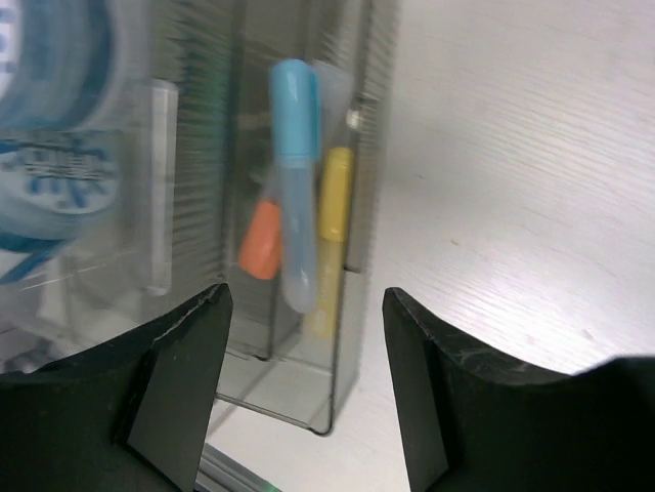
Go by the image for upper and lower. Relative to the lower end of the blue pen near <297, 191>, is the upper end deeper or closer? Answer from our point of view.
closer

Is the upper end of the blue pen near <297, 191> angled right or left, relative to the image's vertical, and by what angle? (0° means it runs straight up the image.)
left by 1°

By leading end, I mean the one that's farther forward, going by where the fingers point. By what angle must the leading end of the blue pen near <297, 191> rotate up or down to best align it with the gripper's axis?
turn it down by 57°

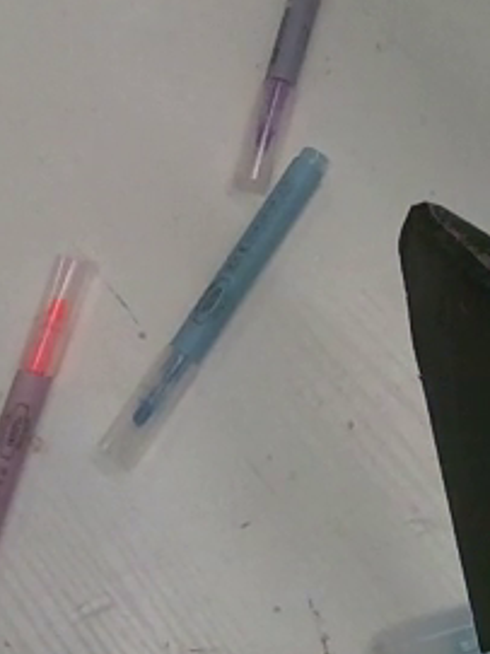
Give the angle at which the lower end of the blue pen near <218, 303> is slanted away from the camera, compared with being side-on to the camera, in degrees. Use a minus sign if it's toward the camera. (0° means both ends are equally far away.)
-5

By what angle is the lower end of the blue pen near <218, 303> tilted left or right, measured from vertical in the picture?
left by 33°

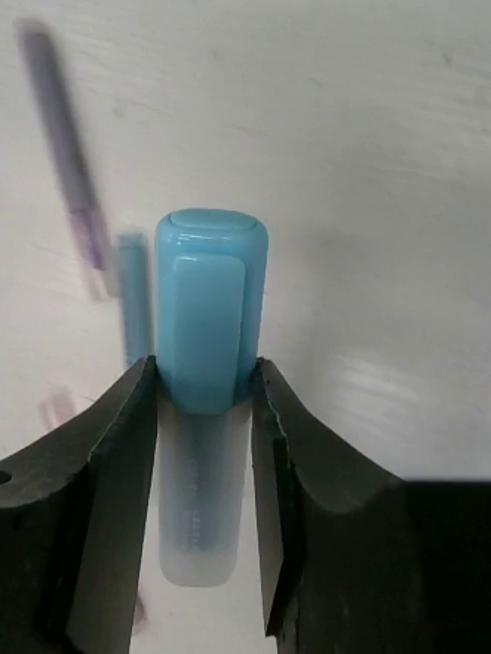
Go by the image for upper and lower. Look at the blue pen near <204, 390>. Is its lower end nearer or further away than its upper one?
further away

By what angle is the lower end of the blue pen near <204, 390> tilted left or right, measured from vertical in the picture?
left by 3°

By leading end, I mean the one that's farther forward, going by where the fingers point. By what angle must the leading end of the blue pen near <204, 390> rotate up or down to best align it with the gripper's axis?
turn it down by 64°

